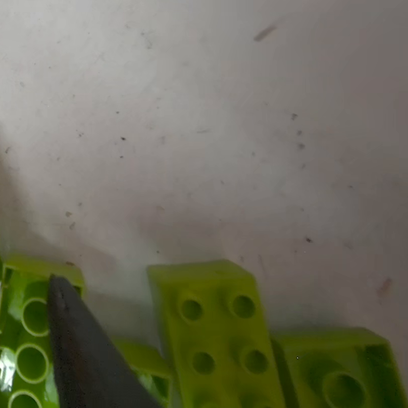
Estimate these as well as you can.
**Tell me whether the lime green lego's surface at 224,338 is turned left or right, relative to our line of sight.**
right

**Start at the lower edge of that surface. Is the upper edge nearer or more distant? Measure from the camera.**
nearer

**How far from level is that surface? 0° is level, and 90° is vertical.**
2°

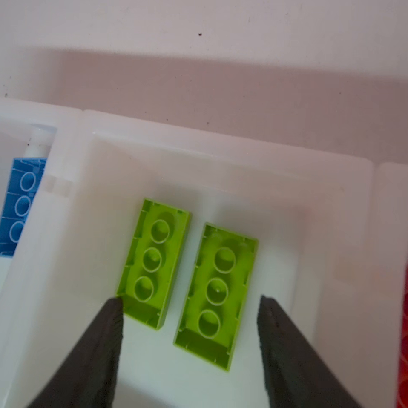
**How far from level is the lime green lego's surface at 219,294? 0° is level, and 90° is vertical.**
0°

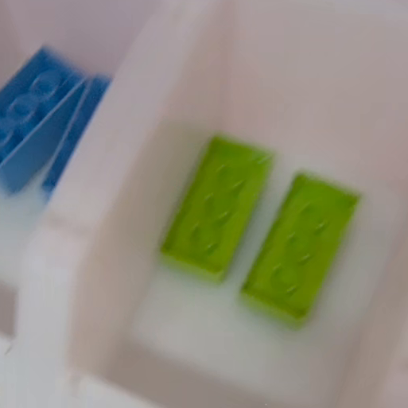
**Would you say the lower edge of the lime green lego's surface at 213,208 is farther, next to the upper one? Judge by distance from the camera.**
no

